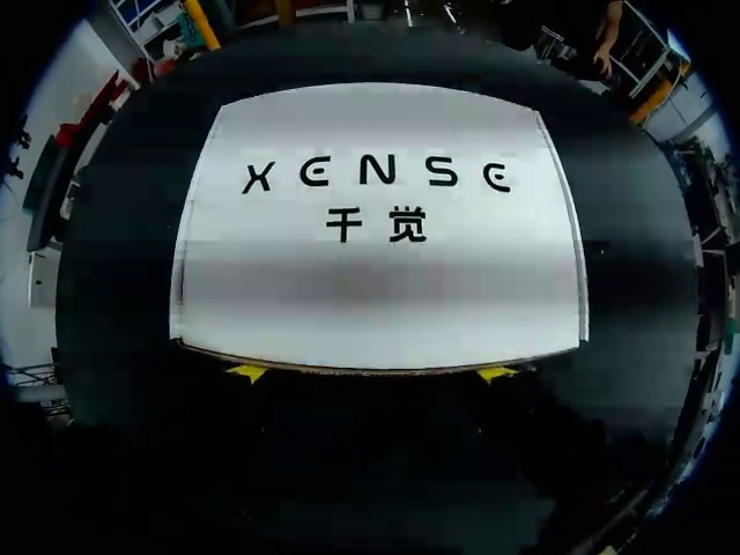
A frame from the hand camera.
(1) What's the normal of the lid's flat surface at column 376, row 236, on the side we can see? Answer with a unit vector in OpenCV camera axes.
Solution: [-0.02, -0.11, -0.99]
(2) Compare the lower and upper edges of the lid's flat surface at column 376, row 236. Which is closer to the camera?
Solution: the lower edge
